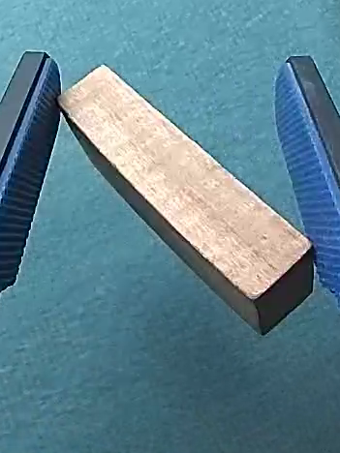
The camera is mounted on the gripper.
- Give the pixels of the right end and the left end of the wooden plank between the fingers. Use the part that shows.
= 302,300 and 74,83
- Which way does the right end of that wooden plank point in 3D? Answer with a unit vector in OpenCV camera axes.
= x=0.61, y=0.65, z=-0.44
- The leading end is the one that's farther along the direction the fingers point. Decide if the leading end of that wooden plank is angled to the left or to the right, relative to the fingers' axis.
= left
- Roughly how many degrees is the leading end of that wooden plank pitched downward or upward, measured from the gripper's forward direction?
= 10° up
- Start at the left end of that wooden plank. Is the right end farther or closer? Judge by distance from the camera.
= closer
